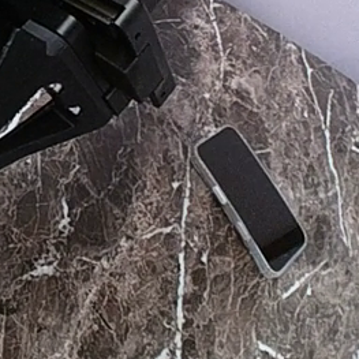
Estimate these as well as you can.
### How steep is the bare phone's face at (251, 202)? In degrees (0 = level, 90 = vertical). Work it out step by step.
Normal (right, down, forward): (0.52, -0.43, -0.74)
Up: (0.52, -0.41, -0.75)
Result: 1°

